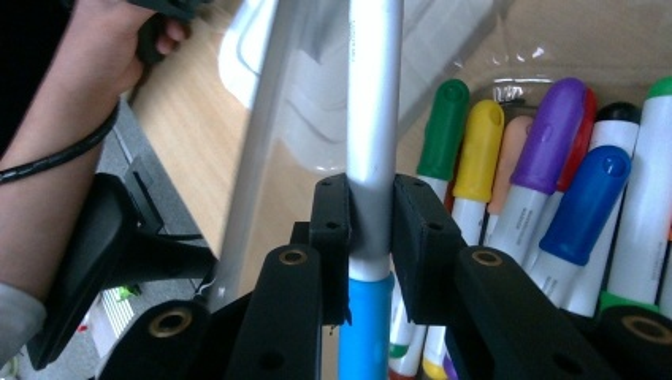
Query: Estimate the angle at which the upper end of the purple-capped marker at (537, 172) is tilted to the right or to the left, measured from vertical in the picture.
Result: 21° right
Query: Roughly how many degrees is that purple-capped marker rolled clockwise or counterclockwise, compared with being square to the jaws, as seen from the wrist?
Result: 17° CW
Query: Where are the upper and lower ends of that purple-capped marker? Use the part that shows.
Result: (572, 78) and (504, 258)
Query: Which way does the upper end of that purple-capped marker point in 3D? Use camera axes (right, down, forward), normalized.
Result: x=0.29, y=-0.95, z=-0.13
